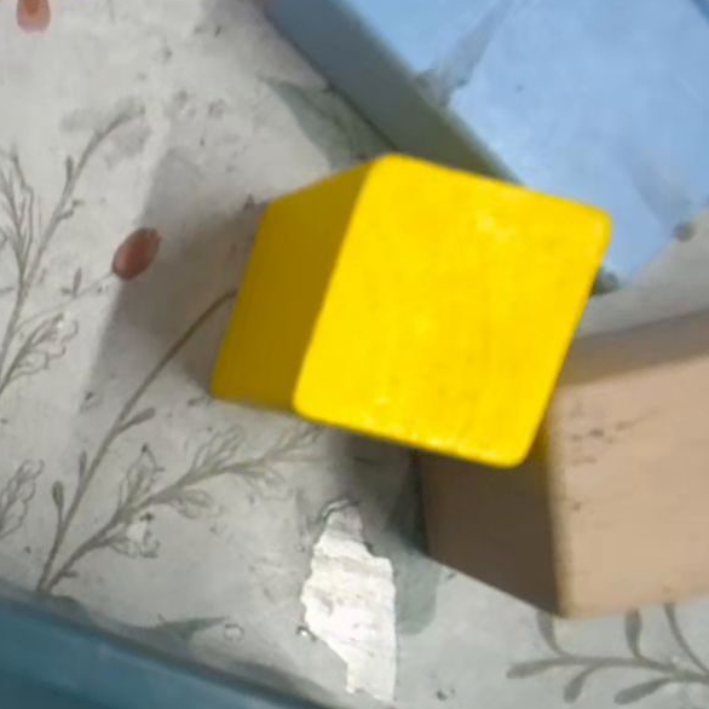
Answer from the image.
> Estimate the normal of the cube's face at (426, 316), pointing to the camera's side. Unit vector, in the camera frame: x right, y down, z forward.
x=0.43, y=0.03, z=-0.90
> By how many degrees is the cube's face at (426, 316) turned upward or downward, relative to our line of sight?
0°
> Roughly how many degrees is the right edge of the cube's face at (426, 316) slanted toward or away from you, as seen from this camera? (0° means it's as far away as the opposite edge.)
29° away
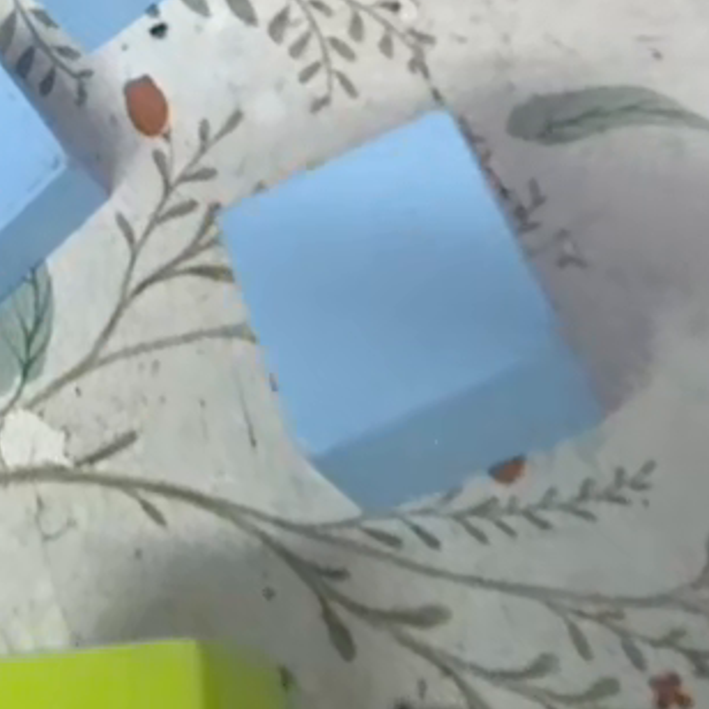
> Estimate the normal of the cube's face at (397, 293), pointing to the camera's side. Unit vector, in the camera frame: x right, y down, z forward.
x=-0.25, y=-0.23, z=-0.94
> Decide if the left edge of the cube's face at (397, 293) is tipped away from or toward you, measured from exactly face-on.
away
